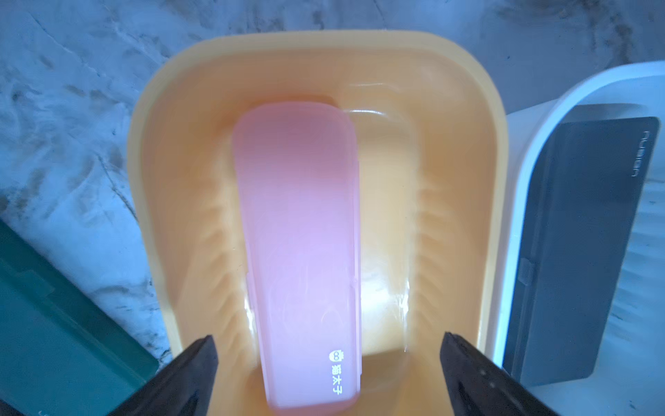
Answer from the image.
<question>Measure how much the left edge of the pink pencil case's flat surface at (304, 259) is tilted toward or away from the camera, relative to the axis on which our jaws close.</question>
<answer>6 degrees toward</answer>
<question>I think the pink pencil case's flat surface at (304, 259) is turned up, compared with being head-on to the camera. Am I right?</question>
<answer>No</answer>
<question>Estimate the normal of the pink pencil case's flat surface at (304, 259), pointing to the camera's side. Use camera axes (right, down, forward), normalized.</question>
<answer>x=0.12, y=0.20, z=-0.97</answer>
